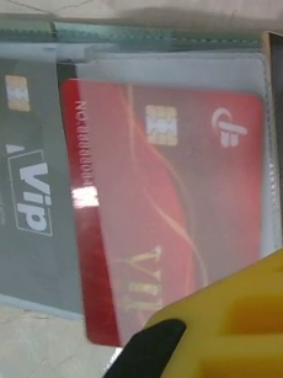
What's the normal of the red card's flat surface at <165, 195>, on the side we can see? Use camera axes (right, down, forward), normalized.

x=-0.57, y=0.37, z=-0.74

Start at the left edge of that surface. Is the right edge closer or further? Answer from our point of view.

Closer.

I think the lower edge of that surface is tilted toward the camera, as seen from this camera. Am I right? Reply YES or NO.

NO

